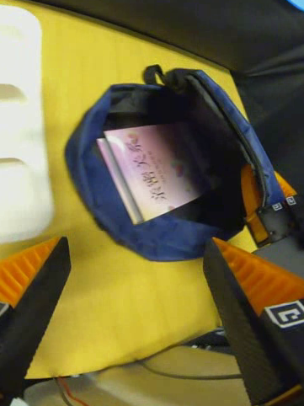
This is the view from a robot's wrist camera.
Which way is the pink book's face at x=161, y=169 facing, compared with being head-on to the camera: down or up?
up
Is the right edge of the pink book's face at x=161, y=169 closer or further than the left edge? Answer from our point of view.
further
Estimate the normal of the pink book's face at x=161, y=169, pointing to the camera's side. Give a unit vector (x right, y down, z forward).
x=0.52, y=-0.18, z=-0.83
